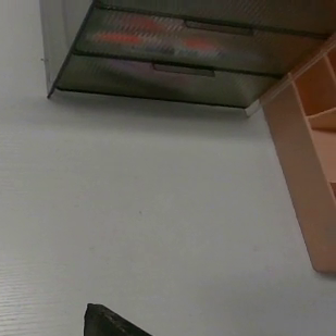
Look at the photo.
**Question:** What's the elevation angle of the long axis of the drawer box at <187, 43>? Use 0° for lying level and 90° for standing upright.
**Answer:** 2 degrees.

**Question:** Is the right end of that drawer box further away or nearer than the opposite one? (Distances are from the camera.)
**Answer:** Further away.

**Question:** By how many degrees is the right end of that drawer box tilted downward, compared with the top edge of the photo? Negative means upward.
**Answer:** 7

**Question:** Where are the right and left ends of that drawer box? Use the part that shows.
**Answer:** <316, 58> and <78, 29>

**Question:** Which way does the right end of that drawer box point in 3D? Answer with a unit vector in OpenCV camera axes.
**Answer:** x=0.85, y=0.11, z=0.51

